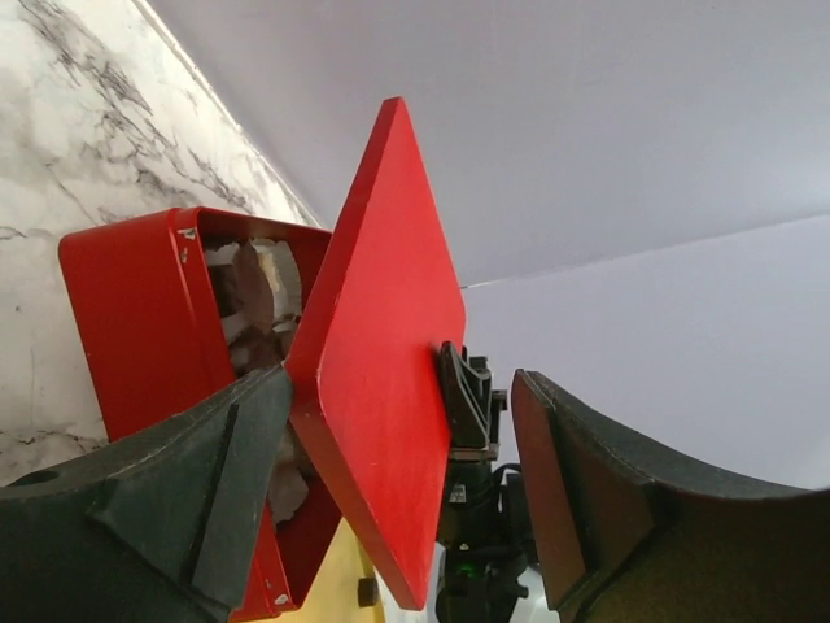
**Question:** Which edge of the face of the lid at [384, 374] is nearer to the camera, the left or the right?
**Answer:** The left edge.

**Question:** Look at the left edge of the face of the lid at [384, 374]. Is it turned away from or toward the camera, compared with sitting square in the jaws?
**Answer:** Toward the camera.

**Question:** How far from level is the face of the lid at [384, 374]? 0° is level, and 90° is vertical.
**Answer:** 10 degrees.

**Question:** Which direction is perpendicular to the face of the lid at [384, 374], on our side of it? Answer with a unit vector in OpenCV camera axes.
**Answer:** (0.97, -0.08, -0.25)

